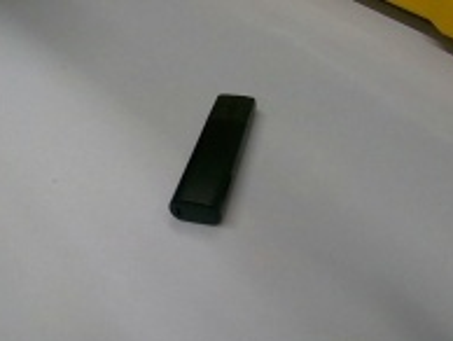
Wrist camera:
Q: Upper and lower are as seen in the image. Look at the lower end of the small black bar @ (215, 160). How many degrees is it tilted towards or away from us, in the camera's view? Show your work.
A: Ends: lower (190, 223); upper (240, 93)
Axis, upper to lower (right, down, forward): x=-0.25, y=0.69, z=-0.68
Result: Towards by 44°.
